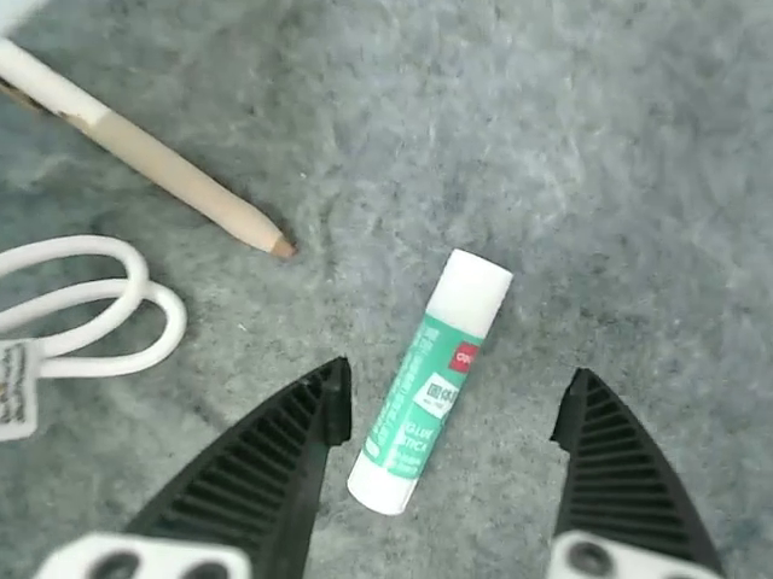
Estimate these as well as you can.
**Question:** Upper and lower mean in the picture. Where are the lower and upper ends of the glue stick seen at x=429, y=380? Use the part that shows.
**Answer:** x=372, y=509 and x=482, y=259

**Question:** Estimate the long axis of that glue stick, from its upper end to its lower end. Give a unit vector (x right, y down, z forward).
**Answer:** (-0.40, 0.92, 0.04)

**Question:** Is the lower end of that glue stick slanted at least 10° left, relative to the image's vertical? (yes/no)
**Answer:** yes

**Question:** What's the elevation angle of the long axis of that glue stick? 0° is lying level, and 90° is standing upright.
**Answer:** 2°

